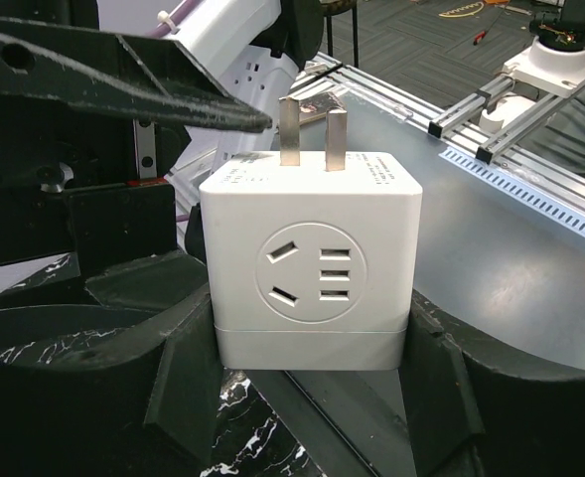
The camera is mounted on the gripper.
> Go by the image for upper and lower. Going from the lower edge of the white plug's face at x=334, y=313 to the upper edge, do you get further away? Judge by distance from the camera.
no
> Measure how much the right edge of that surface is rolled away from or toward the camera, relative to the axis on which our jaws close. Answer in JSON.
{"direction": "none", "degrees": 0}
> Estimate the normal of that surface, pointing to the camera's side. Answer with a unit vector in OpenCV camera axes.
[-0.07, 0.37, -0.92]
